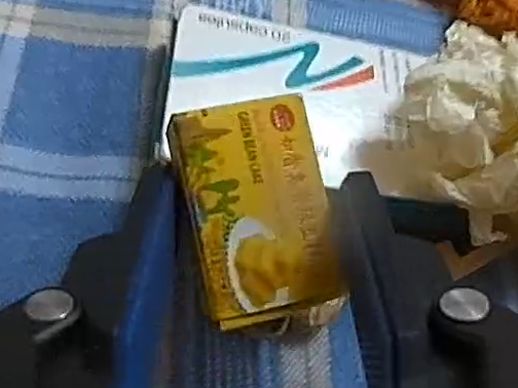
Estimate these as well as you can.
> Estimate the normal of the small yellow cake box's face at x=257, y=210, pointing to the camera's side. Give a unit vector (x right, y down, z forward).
(0.14, -0.11, -0.98)
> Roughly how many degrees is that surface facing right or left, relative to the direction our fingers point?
10° right
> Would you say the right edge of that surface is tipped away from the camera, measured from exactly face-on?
Yes
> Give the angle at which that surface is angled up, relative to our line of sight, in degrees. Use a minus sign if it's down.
5
